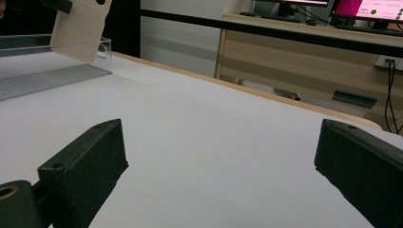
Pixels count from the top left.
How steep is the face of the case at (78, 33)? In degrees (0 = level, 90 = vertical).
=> 74 degrees
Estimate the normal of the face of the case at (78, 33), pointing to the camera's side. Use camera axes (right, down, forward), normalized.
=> (0.18, 0.22, -0.96)
